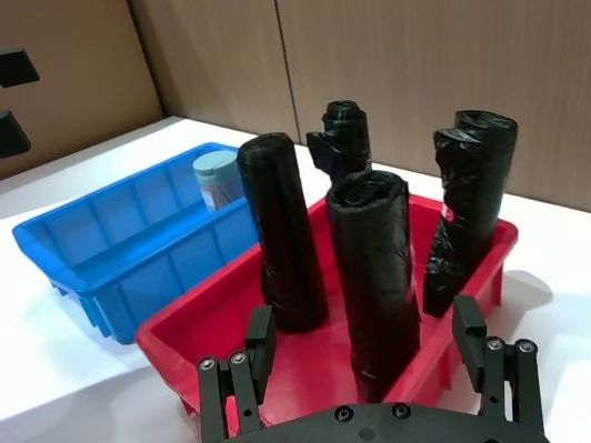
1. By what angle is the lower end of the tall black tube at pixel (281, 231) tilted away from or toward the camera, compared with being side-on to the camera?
32° away.
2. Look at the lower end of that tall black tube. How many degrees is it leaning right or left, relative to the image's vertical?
13° right.
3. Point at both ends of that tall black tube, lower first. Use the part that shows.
(304, 330) and (260, 135)
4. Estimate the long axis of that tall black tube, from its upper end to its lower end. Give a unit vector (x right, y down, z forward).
x=0.18, y=0.85, z=0.49
